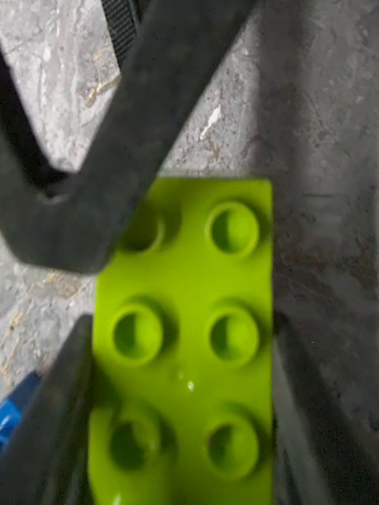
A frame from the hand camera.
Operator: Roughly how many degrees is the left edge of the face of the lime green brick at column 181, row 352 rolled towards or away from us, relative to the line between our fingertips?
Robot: 0°
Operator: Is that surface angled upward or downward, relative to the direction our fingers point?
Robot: Up
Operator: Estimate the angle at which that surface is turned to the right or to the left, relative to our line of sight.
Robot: Left by 1°
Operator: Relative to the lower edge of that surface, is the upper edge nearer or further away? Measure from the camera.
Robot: Nearer
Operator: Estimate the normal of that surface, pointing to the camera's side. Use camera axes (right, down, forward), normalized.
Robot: (0.00, 0.20, -0.98)
